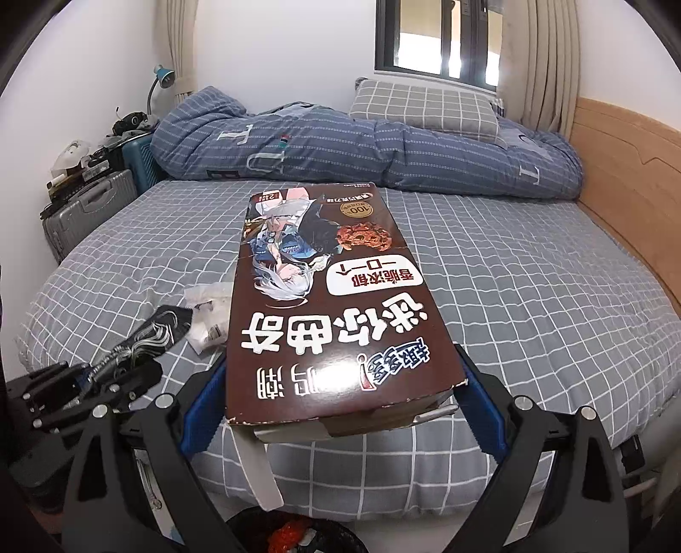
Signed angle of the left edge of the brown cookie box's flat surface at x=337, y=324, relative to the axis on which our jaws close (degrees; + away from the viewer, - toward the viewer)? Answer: 2
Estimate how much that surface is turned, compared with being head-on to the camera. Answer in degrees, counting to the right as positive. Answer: -4
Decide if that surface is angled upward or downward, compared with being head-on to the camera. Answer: Up
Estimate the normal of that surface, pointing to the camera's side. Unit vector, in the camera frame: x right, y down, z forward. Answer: [-0.05, -0.68, -0.73]
